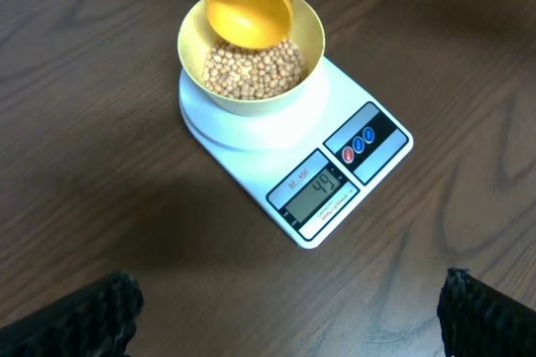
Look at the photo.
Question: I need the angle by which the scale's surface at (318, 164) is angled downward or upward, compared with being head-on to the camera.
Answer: upward by 18°

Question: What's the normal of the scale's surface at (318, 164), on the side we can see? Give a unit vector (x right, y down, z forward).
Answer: [0.02, -0.25, -0.97]

